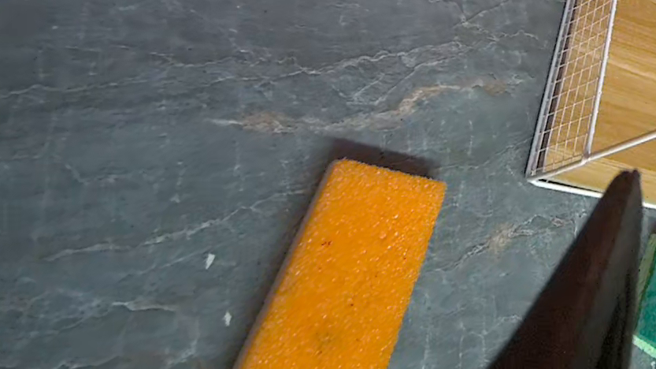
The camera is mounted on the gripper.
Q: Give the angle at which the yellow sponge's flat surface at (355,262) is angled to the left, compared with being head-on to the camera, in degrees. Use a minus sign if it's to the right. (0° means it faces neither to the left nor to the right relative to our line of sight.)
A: -16
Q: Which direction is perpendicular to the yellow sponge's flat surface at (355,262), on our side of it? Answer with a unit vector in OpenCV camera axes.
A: x=0.24, y=-0.11, z=-0.96
